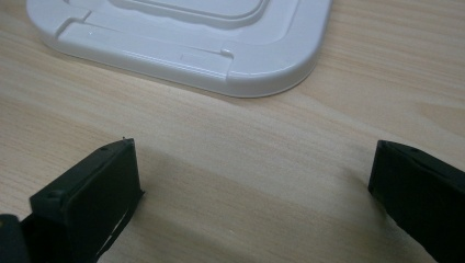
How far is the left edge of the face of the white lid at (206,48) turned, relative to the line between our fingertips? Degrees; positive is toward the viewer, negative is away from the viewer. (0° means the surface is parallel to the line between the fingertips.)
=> -2
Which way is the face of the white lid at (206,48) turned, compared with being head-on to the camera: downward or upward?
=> Up.
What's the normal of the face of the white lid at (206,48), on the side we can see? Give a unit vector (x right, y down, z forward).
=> [-0.03, -0.47, -0.88]
